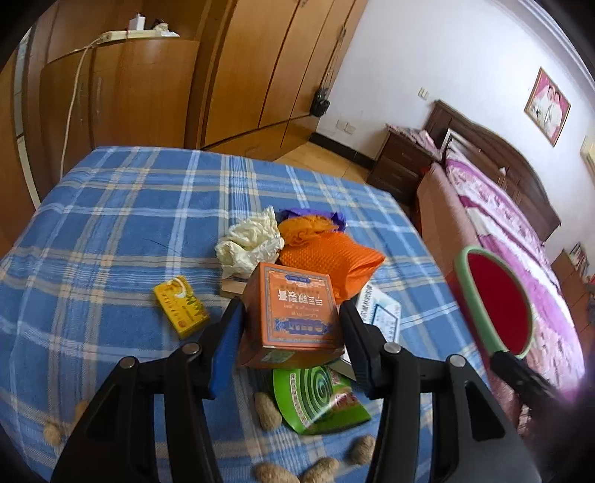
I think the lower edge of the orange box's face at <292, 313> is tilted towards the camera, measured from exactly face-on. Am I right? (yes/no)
Yes
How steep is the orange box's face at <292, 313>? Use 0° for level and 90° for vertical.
8 degrees
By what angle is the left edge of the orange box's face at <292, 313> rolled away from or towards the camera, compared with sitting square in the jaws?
23 degrees towards the camera
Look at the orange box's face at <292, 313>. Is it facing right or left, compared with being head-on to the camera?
Right
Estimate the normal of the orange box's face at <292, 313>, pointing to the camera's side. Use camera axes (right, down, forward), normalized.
[0.41, -0.58, -0.71]
